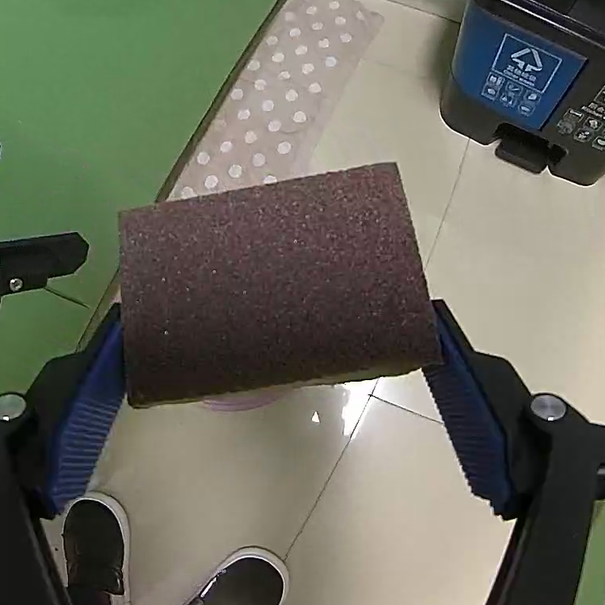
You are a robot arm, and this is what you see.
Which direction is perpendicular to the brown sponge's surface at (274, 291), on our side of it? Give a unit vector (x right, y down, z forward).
[-0.04, -0.18, -0.98]
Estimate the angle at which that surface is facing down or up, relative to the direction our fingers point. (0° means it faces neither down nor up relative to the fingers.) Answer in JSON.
{"direction": "up", "degrees": 39}
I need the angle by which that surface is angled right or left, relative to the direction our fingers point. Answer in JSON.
{"direction": "left", "degrees": 7}
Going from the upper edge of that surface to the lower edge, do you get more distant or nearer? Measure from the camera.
nearer
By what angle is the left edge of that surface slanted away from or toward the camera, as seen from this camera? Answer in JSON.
{"direction": "away", "degrees": 5}
